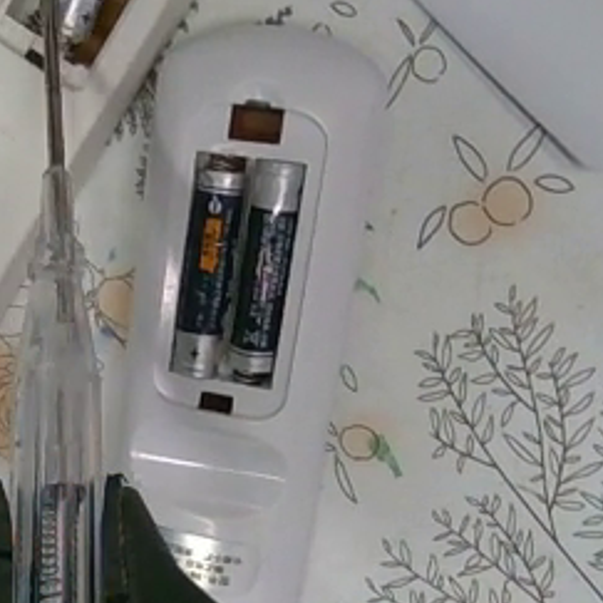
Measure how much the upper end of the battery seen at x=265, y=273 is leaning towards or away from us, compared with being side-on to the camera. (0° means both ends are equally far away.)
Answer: Towards us by 9 degrees
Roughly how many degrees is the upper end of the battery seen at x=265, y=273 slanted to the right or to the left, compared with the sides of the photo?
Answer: To the right by 9 degrees
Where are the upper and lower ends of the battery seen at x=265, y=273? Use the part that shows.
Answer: x=282, y=160 and x=247, y=383
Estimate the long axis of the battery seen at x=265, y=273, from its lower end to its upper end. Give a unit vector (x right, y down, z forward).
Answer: [0.15, -0.97, -0.17]
